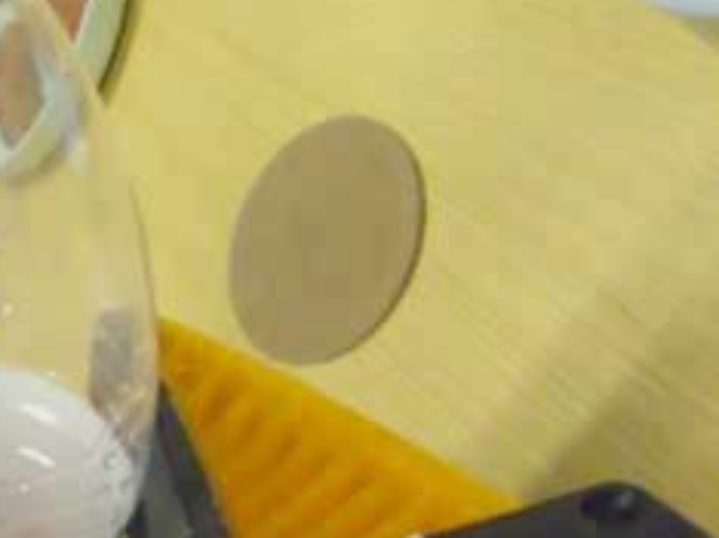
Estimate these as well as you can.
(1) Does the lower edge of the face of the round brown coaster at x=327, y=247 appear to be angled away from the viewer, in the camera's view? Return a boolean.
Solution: false
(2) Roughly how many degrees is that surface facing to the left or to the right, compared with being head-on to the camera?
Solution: left by 51 deg
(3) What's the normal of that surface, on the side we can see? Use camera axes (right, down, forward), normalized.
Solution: [-0.74, -0.23, -0.64]
